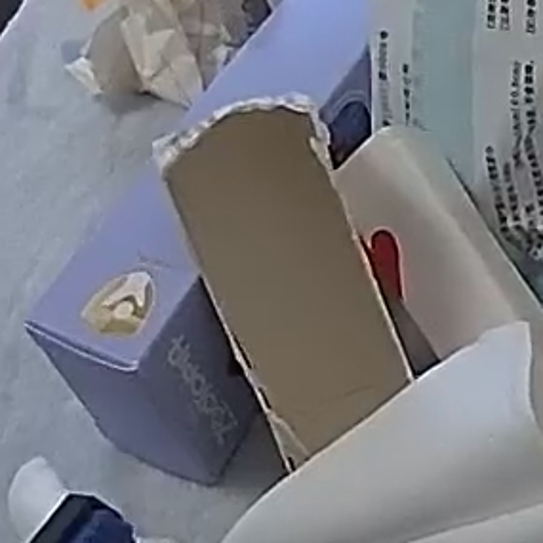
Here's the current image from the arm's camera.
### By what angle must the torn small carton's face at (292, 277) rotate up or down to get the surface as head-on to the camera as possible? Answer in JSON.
{"turn": "up", "degrees": 13}

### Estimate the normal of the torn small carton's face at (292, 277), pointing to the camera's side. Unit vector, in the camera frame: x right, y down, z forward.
(0.03, 0.22, -0.97)

